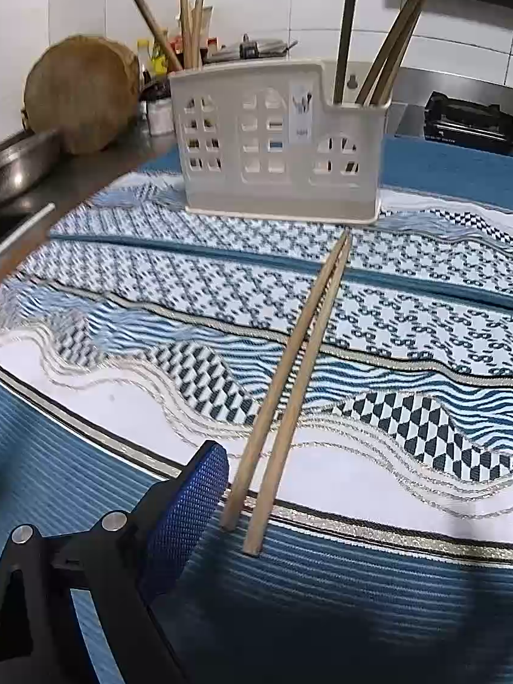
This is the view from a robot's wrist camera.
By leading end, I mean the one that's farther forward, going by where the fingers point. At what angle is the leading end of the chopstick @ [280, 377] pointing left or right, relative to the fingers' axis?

12° right

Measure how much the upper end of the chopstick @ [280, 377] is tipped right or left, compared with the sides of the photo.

22° right

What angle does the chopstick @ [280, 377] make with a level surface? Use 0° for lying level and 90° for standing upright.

0°

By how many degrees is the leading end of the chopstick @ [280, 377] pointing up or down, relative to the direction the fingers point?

32° up

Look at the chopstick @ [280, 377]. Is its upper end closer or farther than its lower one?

farther

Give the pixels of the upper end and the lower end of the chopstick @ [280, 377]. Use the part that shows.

[345, 228] and [224, 529]

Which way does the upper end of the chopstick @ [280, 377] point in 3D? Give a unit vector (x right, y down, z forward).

x=0.36, y=-0.72, z=0.59

